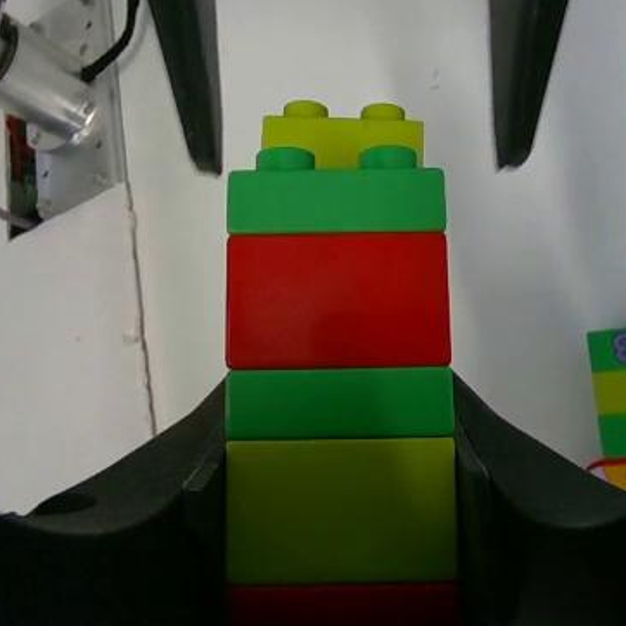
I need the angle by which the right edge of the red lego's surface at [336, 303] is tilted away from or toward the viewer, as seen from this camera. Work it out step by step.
Normal (right, down, forward): [-0.05, -0.15, -0.99]
Result: 1 deg toward the viewer.
